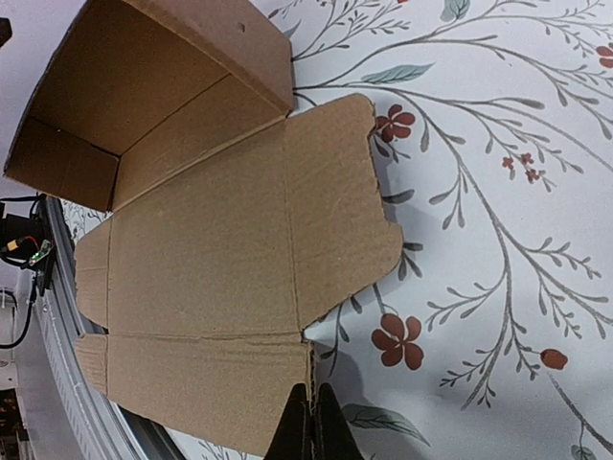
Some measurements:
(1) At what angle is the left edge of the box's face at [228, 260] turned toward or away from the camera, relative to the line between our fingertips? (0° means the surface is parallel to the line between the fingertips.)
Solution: 32° away
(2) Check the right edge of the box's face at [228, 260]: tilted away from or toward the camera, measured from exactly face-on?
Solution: toward
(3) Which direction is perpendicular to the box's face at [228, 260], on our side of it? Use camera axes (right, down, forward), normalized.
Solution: (-0.54, -0.16, -0.83)
